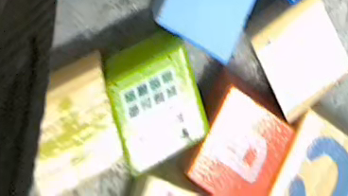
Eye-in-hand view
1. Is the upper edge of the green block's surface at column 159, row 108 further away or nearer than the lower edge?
Nearer.
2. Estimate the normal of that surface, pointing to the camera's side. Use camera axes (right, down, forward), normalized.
x=0.13, y=0.39, z=-0.91
